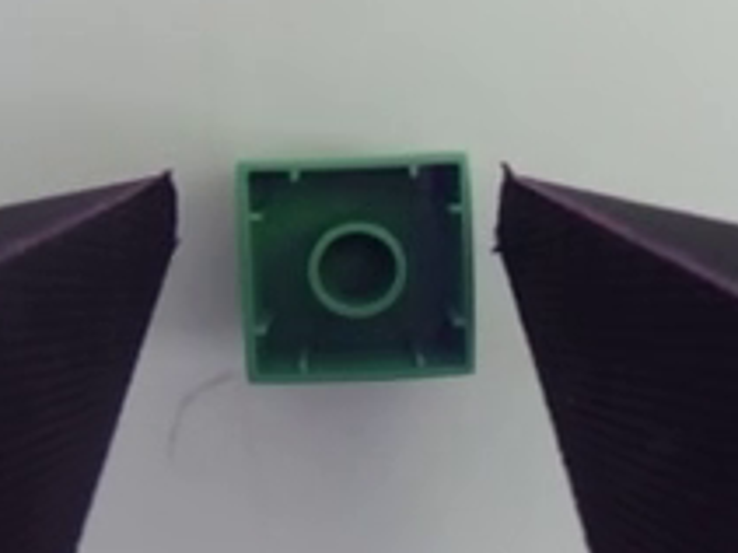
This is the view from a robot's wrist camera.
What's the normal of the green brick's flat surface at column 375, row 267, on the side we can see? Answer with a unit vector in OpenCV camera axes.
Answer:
[0.03, 0.26, -0.96]
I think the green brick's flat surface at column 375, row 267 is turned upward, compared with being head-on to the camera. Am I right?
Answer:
no
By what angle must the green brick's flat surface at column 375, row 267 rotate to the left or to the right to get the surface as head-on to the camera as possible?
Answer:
turn it 2° left
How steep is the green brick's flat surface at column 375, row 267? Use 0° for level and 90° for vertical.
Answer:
5°
